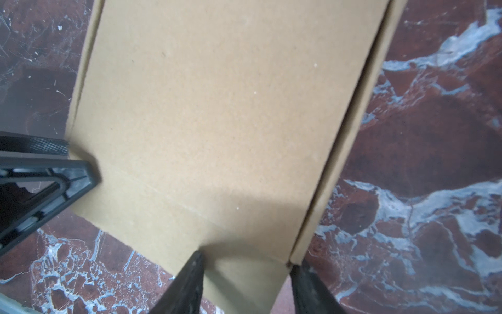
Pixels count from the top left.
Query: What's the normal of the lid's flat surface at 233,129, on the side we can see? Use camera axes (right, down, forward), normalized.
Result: [-0.25, 0.06, -0.97]
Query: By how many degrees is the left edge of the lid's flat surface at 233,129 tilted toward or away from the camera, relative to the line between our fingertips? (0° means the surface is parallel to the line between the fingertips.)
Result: 17° away
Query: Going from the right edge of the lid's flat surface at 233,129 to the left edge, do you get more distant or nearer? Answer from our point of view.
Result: more distant
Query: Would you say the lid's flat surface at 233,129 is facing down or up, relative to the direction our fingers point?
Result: up
